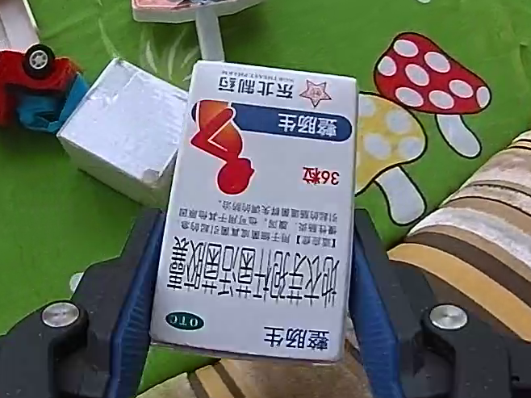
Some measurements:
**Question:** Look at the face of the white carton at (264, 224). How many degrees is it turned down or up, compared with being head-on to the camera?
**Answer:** 9° up.

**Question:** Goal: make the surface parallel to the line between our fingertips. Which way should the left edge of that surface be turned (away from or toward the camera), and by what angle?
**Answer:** Turn it 2° away from the camera.

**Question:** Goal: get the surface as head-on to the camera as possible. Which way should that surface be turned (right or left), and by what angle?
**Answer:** Turn it 4° left.

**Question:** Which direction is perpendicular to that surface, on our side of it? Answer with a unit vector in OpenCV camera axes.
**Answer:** (0.07, -0.20, -0.98)

